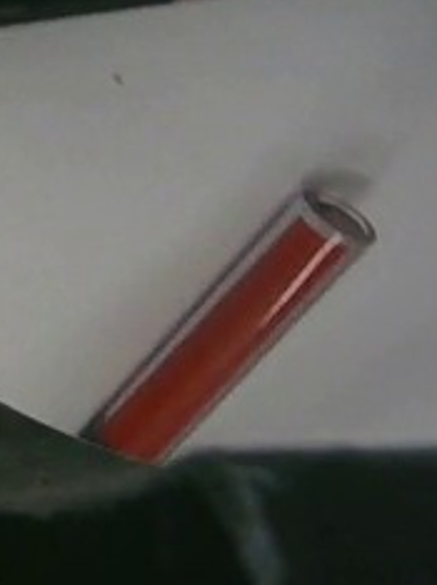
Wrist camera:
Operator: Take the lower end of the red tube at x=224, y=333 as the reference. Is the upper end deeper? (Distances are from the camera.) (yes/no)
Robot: no
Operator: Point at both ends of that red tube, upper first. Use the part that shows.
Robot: x=346, y=203 and x=109, y=457
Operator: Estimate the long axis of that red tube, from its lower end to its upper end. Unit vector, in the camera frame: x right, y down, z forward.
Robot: [0.57, -0.70, -0.44]
